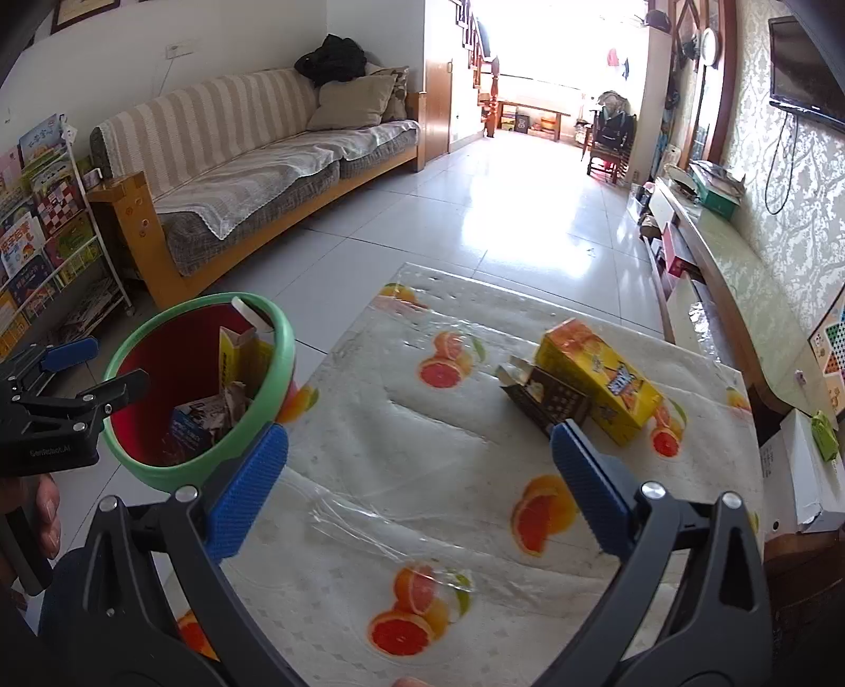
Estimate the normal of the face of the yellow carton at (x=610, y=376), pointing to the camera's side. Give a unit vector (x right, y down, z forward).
x=0.03, y=-0.70, z=-0.72
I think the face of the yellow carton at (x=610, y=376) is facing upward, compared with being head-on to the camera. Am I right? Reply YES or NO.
YES
